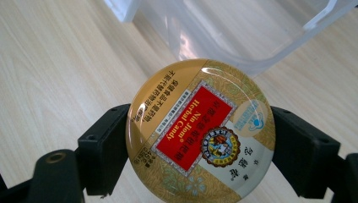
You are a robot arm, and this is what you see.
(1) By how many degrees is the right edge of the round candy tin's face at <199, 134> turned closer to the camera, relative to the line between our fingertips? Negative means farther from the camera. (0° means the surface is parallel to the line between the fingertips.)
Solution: 1
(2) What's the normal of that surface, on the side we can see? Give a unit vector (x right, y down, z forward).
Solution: x=0.00, y=-0.13, z=-0.99
